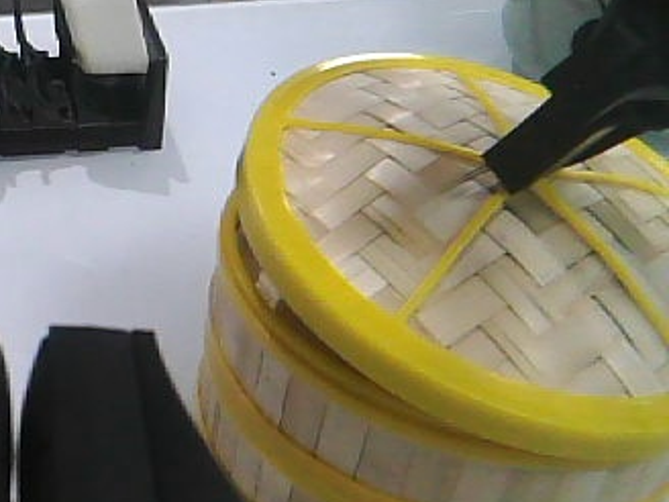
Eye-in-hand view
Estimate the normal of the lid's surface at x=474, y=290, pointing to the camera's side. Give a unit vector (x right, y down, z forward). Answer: x=0.20, y=-0.60, z=-0.78
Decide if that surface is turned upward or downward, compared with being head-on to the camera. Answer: up
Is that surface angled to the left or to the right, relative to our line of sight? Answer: right
